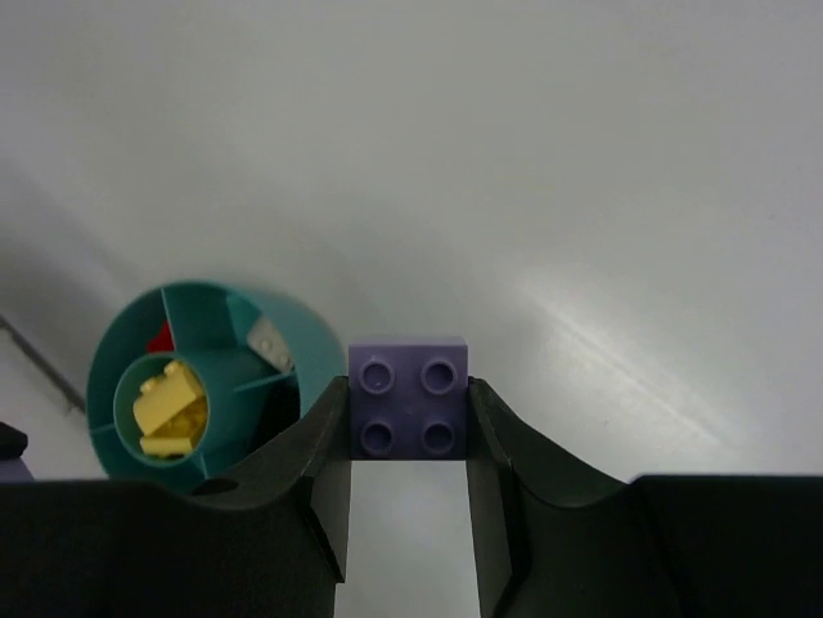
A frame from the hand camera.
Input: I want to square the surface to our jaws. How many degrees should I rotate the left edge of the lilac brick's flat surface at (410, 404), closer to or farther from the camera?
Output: 0°
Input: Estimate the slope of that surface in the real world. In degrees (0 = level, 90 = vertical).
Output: 12°
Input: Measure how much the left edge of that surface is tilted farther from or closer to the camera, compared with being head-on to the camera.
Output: Farther by 1°
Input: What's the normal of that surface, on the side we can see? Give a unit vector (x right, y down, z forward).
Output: x=-0.01, y=0.01, z=-1.00
